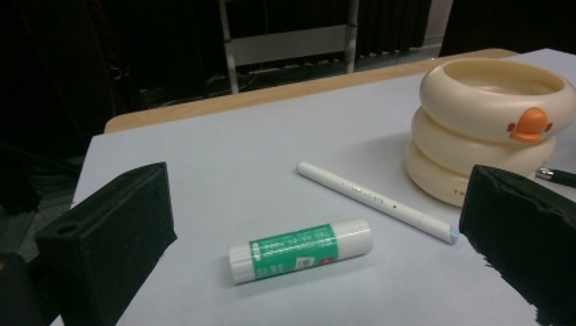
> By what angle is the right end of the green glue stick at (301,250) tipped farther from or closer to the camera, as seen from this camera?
farther from the camera by 8°
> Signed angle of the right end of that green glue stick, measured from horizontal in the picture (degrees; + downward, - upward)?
-14
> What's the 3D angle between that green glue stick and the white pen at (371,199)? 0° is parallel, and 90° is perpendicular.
53°
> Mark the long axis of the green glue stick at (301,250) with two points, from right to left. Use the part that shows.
(371,233) and (230,267)
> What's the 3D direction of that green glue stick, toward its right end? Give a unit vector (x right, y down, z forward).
[0.97, -0.19, 0.16]
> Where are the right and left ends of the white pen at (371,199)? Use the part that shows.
(458,237) and (297,165)
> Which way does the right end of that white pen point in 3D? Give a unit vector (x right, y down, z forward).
[0.77, 0.35, -0.53]
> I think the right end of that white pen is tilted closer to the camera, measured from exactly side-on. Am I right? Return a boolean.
true
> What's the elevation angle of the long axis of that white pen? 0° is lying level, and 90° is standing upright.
0°
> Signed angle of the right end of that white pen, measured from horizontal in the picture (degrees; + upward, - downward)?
-24
